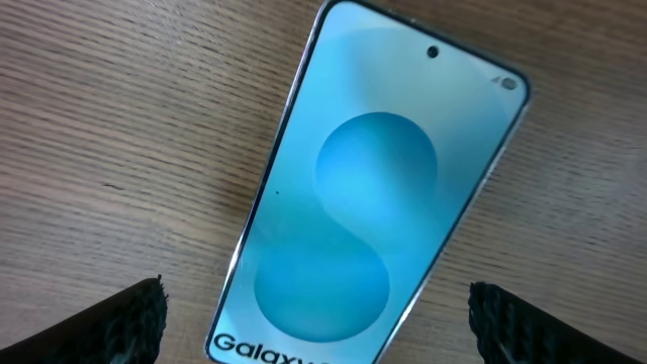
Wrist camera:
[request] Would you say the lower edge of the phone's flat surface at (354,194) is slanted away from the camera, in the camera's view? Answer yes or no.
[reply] Yes
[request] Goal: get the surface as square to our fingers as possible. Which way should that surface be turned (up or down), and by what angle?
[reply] Turn it 7° down
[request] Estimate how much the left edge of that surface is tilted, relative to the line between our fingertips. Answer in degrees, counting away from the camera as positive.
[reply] 0
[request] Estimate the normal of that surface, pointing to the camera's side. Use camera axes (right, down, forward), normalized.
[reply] [0.00, 0.33, -0.95]
